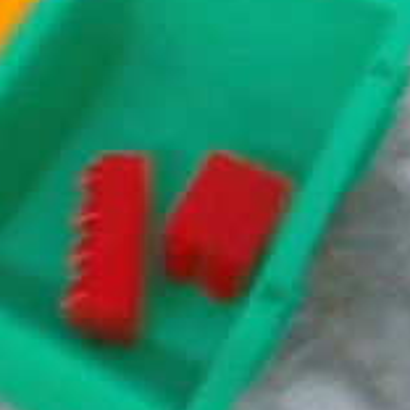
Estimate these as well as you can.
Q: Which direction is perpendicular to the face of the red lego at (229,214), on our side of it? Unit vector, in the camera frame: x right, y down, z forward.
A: [0.07, -0.49, -0.87]
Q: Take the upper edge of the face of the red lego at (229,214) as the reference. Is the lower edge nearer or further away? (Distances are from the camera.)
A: Nearer
